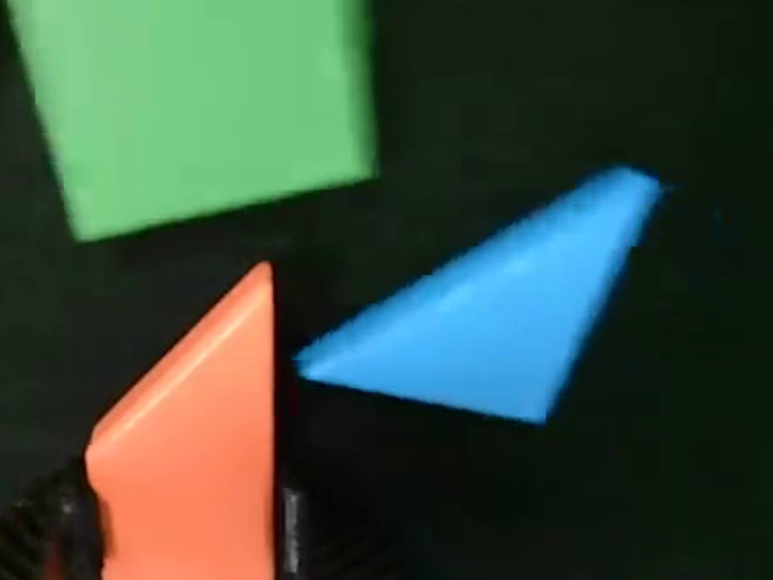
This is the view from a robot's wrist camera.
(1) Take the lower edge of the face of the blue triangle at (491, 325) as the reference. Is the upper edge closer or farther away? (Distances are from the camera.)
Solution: Closer
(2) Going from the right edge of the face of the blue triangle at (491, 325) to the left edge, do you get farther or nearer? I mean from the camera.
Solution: Nearer
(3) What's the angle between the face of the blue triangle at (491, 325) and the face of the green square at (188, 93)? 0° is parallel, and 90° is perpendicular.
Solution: 0 deg
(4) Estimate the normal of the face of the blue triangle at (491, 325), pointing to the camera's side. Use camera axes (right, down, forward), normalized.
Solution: x=0.19, y=0.34, z=-0.92
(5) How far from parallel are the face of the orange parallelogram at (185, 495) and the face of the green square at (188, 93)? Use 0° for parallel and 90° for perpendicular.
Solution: 2 deg
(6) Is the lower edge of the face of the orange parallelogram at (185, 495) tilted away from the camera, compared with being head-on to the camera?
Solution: Yes
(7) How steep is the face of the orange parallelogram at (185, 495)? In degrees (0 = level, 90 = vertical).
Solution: 3 deg
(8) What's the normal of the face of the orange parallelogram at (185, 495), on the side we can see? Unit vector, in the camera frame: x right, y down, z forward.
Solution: x=0.20, y=0.37, z=-0.91
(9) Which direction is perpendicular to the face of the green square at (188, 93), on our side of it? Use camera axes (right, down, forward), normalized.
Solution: x=0.19, y=0.34, z=-0.92
